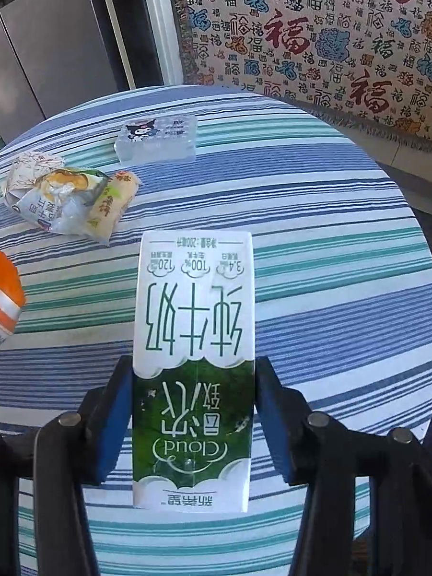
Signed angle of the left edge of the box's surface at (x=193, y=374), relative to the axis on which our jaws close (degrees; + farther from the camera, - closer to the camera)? 2
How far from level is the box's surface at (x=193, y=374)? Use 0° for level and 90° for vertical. 12°.
